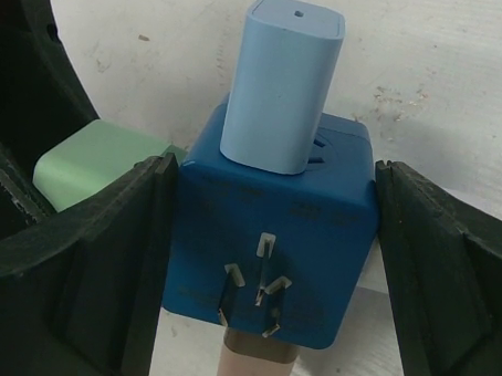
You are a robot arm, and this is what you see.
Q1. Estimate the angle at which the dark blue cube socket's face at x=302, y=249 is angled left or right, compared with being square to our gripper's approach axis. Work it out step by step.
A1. Normal (right, down, forward): [-0.19, 0.53, -0.83]
Fingers: [0.04, -0.86, 0.51]
Result: left by 9 degrees

